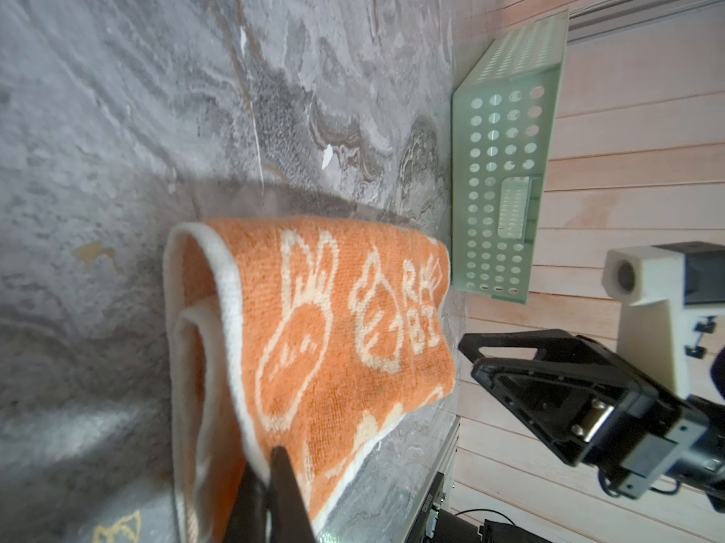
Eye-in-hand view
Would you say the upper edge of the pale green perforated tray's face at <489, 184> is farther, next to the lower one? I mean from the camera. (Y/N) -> N
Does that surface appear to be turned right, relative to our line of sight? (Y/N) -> N
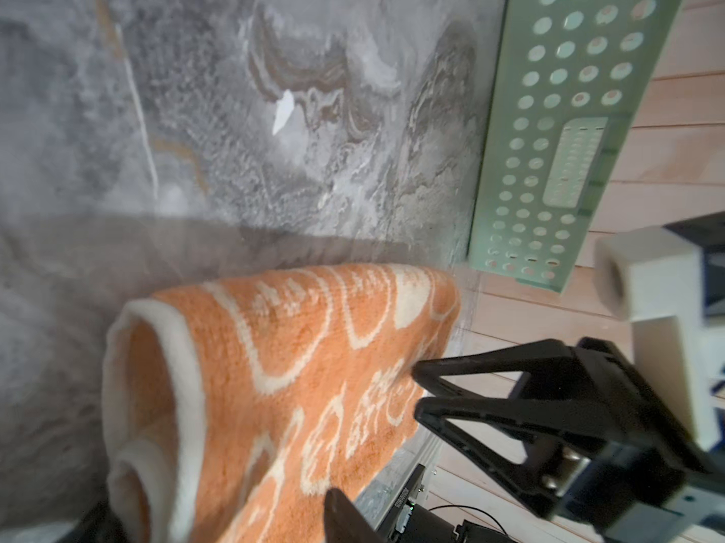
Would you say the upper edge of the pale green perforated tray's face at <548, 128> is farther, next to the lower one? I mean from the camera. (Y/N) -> N
